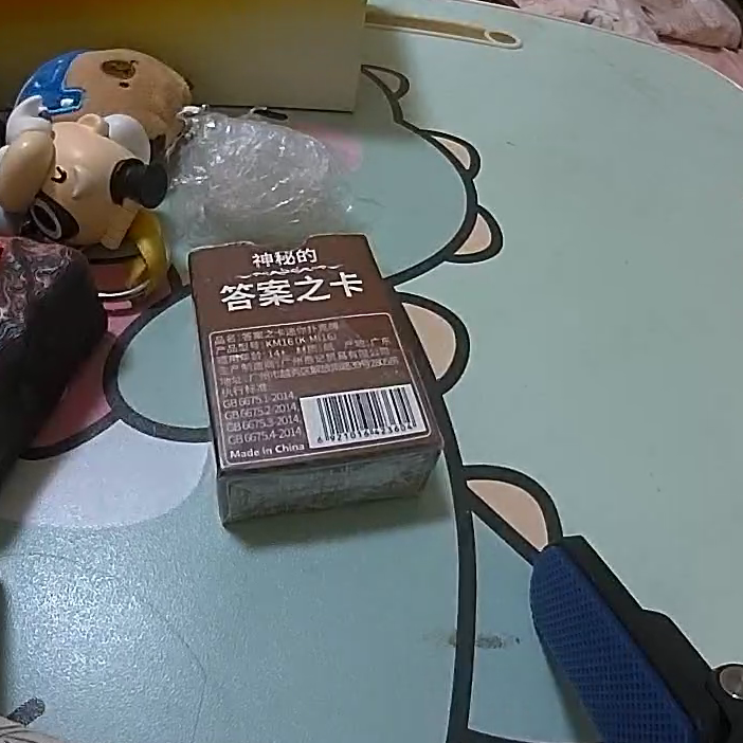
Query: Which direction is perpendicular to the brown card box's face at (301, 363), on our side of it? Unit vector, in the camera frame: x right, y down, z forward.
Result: [0.13, -0.59, -0.80]
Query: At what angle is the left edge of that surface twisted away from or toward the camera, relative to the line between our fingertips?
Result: 1° away
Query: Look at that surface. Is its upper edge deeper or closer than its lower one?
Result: Deeper
